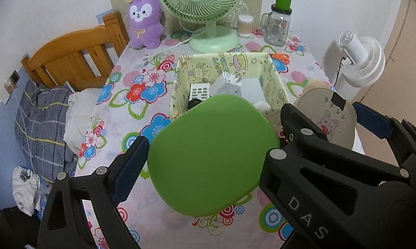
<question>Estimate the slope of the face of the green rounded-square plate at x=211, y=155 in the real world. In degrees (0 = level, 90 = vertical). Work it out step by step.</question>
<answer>Normal (right, down, forward): (-0.13, -0.26, -0.96)
Up: (-0.05, -0.49, -0.87)
Result: 15 degrees</answer>
